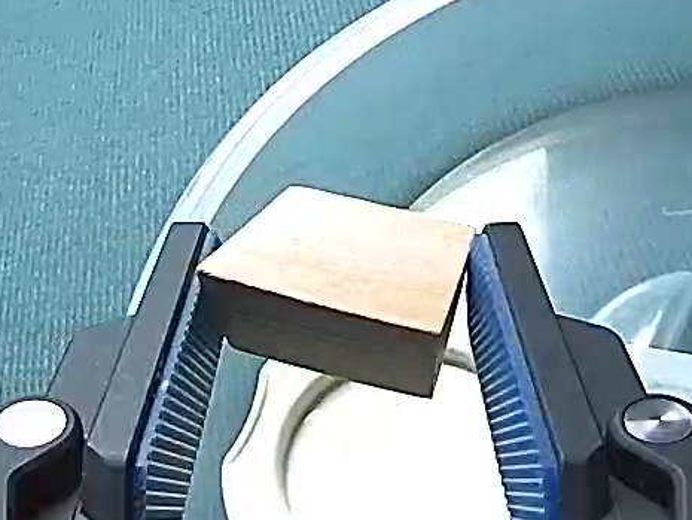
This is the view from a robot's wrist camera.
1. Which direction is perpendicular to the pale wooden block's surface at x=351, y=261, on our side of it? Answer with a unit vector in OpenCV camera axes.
[0.07, -0.73, -0.68]
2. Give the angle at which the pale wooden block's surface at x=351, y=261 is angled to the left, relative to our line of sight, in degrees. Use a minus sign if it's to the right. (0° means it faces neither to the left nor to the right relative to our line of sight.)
-6
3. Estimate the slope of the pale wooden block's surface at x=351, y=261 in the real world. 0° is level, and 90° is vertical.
22°
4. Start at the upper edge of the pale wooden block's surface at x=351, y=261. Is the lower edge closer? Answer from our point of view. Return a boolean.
true
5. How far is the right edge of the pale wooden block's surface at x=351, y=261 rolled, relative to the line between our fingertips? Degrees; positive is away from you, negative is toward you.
4
